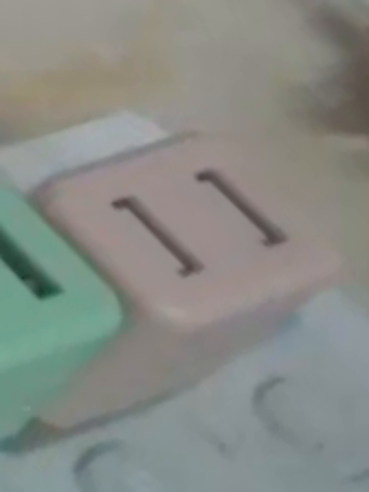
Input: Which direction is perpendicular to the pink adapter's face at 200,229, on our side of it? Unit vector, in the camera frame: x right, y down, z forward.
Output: (0.56, -0.54, -0.63)
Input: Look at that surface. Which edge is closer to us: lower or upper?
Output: the lower edge
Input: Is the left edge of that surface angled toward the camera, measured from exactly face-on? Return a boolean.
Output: true
